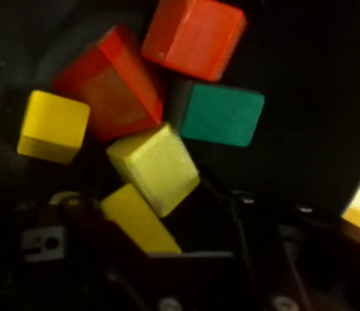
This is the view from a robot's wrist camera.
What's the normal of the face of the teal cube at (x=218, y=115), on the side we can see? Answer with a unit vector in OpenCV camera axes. x=0.16, y=0.34, z=-0.92
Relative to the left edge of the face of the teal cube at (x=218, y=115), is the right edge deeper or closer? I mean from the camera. deeper
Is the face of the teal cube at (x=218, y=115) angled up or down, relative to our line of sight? down
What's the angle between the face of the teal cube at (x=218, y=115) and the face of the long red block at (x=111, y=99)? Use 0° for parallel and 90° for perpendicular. 26°
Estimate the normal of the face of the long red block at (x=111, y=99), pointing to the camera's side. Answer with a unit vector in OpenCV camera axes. x=-0.14, y=0.63, z=-0.77
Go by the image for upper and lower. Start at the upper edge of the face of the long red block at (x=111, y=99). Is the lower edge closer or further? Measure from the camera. further
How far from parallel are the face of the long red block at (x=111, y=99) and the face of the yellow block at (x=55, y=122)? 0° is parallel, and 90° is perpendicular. 48°
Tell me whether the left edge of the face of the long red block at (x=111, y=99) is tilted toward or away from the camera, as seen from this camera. away
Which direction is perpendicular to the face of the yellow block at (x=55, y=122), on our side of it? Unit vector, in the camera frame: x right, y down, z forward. x=0.49, y=0.13, z=-0.86
